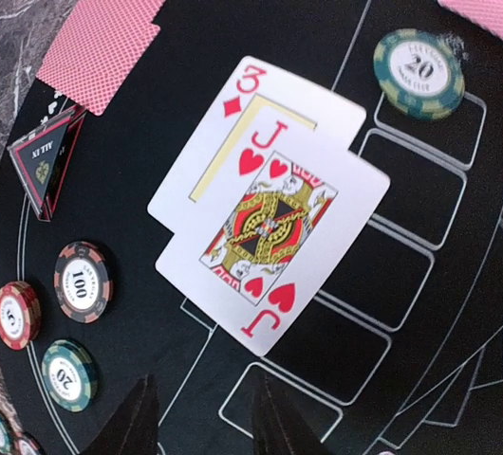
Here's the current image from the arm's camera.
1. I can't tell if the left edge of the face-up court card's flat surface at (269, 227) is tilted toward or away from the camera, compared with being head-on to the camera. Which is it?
away from the camera
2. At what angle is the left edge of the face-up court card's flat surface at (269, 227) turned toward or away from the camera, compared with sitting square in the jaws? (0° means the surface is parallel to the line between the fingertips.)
away from the camera by 22°
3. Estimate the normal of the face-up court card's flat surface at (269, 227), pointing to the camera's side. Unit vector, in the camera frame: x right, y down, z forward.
(-0.25, -0.08, -0.97)
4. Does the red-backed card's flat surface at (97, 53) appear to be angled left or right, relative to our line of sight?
left
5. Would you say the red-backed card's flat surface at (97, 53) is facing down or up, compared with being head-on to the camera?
up
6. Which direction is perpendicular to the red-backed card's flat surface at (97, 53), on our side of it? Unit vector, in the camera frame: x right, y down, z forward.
(-0.24, -0.08, -0.97)
